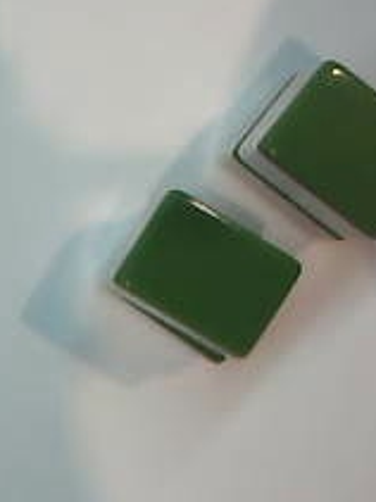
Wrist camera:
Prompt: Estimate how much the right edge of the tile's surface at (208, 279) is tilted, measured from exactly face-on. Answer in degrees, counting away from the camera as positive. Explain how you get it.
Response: Normal (right, down, forward): [0.27, -0.02, -0.96]
Result: 16

